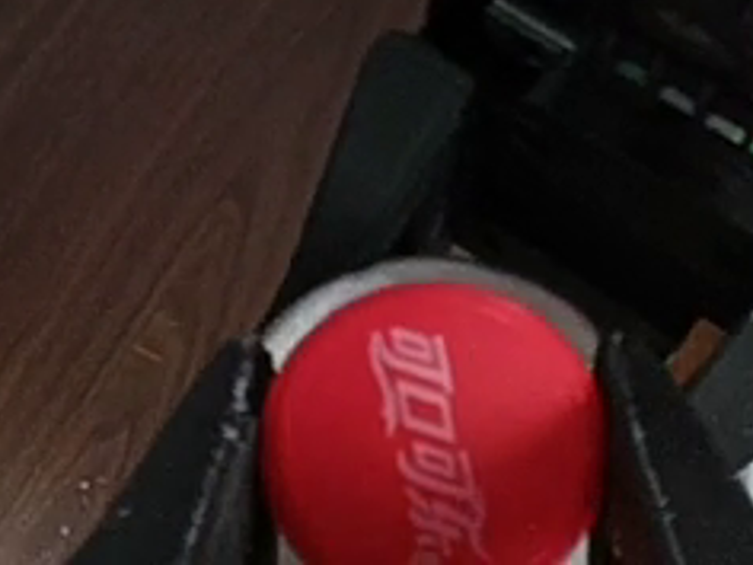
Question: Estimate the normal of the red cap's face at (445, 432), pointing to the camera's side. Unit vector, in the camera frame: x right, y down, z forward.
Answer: (-0.02, 0.07, -1.00)

